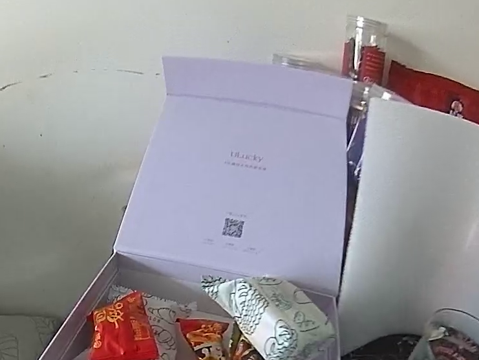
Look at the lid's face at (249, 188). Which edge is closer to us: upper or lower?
lower
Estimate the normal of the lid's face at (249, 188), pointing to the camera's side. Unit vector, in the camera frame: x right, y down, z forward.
[0.03, -0.57, -0.82]
